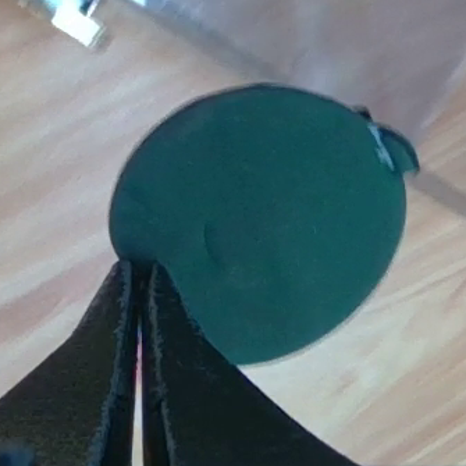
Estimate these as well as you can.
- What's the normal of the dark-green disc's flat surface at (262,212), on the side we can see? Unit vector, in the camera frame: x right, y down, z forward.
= x=0.17, y=0.16, z=-0.97
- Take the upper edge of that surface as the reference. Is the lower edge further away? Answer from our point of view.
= Yes.
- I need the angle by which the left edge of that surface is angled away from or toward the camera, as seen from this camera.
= 12 degrees toward.
